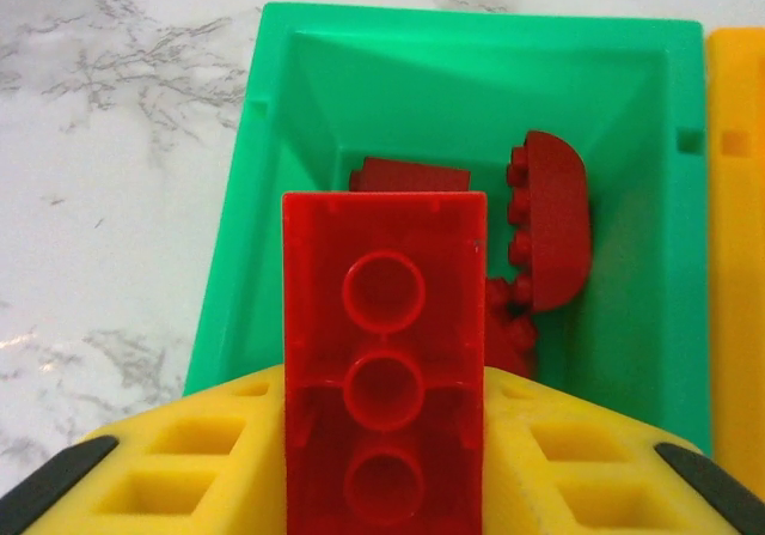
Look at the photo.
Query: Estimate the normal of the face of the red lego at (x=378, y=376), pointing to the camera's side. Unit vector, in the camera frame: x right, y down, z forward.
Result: (-0.01, 0.05, -1.00)
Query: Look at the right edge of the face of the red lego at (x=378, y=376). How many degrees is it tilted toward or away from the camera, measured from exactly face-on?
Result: Toward by 1 deg
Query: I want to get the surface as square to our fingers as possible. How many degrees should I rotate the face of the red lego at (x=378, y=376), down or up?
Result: Turn it down by 29 deg
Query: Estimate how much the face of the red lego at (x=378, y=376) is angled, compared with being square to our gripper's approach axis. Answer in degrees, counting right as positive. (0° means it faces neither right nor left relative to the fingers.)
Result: 0
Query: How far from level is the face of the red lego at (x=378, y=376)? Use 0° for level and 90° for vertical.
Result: 14 deg
